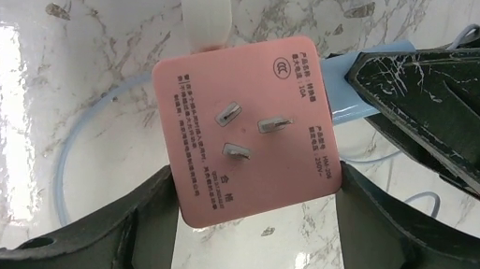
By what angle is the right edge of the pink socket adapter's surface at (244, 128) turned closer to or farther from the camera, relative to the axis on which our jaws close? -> 8° farther
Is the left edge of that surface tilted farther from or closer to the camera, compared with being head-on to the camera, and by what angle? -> 5° closer
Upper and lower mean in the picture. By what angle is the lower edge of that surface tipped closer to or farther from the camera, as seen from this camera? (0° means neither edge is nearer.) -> 2° farther
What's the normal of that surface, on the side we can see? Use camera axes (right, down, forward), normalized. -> x=0.08, y=0.05, z=-1.00
